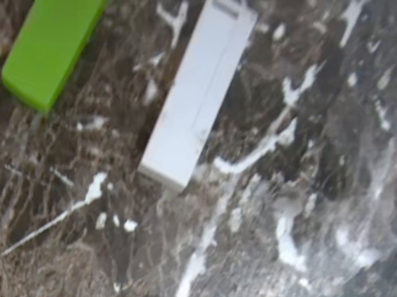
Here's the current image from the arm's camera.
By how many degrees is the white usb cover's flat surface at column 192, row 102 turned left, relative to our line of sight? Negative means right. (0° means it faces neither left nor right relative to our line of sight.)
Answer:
-18
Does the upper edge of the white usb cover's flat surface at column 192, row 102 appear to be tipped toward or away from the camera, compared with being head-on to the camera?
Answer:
Away from the camera
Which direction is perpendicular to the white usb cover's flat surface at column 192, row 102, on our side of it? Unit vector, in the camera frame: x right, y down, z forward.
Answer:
(0.31, -0.33, -0.89)
